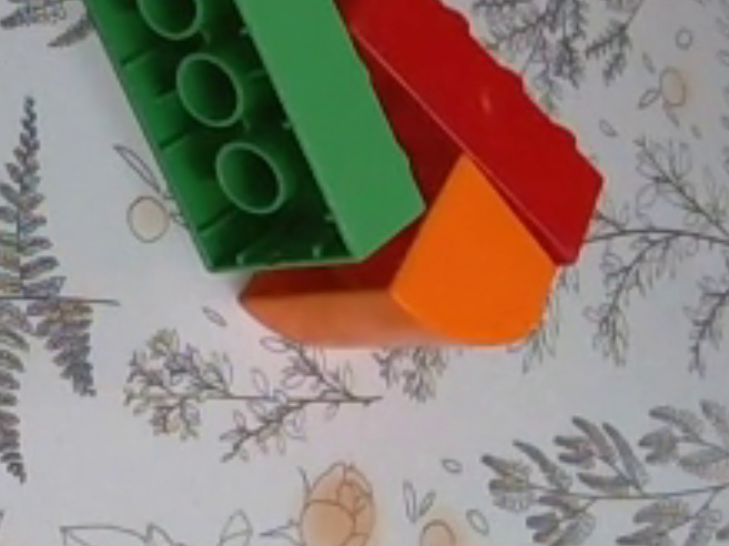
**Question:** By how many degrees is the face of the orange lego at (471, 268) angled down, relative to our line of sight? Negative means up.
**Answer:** -8

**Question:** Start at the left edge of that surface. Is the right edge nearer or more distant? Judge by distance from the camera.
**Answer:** more distant

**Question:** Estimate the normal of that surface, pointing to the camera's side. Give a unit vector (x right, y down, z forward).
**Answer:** x=0.75, y=-0.08, z=-0.66

